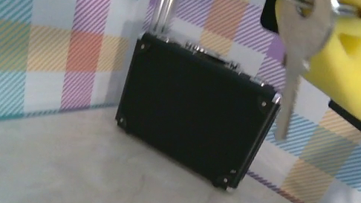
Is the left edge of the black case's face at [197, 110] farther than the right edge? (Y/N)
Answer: Y
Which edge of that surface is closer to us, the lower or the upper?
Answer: The upper edge.
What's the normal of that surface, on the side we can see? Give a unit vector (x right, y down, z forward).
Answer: x=-0.45, y=0.13, z=-0.88
